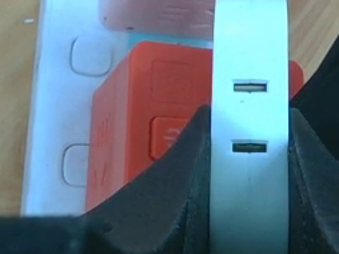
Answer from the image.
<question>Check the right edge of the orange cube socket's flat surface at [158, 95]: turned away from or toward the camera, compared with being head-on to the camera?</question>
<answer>Away</answer>
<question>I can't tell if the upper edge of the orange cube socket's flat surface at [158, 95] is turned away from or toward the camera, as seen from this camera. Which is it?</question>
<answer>Away</answer>
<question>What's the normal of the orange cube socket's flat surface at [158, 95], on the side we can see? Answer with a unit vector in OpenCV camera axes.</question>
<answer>(0.33, -0.14, -0.93)</answer>
